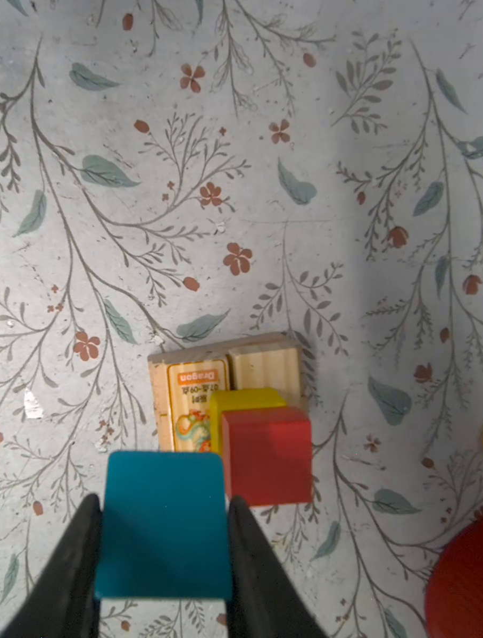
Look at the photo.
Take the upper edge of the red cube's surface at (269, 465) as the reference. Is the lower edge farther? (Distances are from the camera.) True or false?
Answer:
true
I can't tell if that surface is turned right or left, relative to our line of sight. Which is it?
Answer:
right
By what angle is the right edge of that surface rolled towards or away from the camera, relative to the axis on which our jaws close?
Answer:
0 deg
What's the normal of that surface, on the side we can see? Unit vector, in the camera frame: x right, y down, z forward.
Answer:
(0.22, 0.11, -0.97)
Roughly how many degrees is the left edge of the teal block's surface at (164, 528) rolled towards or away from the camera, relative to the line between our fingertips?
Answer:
towards by 1 deg
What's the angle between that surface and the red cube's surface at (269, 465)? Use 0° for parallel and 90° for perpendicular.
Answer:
35 deg
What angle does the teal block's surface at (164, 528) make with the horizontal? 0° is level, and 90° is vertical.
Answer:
34 deg
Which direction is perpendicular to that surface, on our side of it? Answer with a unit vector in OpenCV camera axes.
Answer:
(0.20, -0.47, -0.86)
